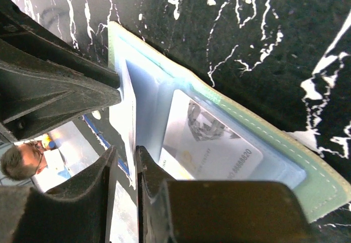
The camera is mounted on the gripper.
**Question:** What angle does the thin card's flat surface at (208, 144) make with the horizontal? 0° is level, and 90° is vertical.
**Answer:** 6°.

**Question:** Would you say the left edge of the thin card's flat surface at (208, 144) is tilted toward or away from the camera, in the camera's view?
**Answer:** Away from the camera.

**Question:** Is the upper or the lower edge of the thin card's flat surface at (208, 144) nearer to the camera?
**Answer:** The upper edge.

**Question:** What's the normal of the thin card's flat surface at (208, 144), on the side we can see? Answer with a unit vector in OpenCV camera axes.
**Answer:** x=-0.70, y=0.33, z=-0.64

